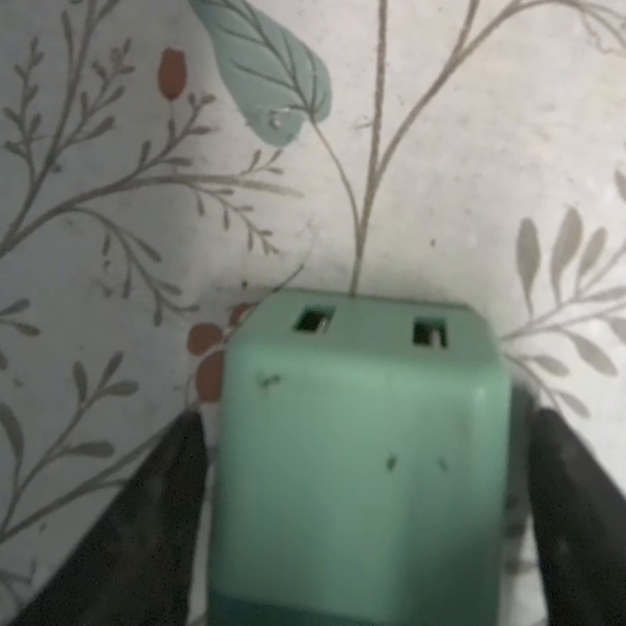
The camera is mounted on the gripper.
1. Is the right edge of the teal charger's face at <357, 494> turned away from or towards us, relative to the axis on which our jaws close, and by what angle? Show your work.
Normal (right, down, forward): [-0.13, 0.25, -0.96]
Line between the fingertips: [1.00, 0.01, -0.08]
Result: 3 degrees towards us
